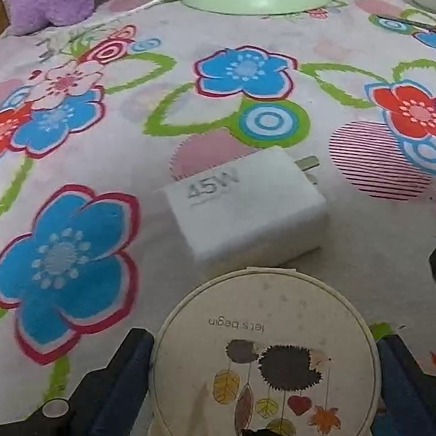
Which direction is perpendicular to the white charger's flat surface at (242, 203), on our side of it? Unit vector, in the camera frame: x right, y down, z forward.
[-0.09, -0.59, -0.80]
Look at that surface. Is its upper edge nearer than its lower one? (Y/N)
N
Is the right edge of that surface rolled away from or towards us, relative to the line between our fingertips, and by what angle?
0 deg
